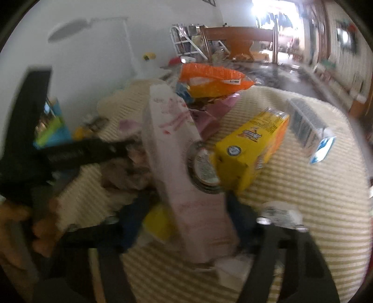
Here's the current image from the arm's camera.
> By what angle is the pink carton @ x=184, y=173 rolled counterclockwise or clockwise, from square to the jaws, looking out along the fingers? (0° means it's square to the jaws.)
22 degrees counterclockwise.
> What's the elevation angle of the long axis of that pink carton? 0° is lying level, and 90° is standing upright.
31 degrees.
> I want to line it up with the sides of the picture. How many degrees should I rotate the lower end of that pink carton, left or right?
Turn it 20 degrees left.
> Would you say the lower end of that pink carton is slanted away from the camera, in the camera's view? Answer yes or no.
No.
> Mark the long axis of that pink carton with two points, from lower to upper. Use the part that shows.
x=217, y=259 and x=154, y=84
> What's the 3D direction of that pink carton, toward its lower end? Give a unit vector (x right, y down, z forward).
x=0.34, y=0.91, z=-0.23
